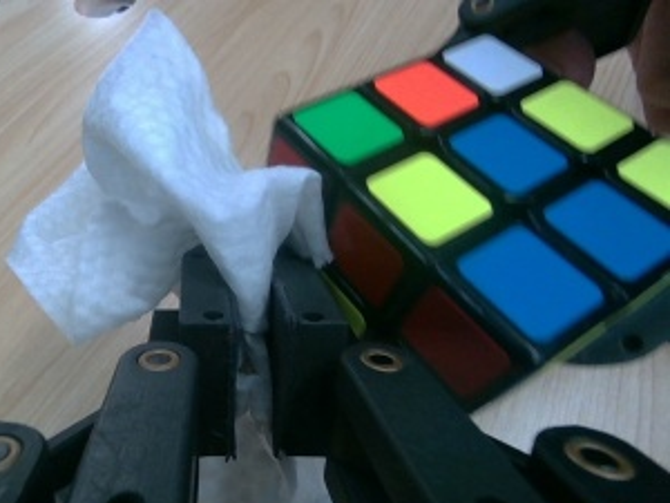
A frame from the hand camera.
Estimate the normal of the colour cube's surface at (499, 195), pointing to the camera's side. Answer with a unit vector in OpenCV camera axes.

x=0.22, y=-0.58, z=-0.79

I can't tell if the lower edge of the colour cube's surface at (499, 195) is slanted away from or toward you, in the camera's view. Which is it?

Toward.

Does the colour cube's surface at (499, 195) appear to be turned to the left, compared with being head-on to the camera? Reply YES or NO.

NO

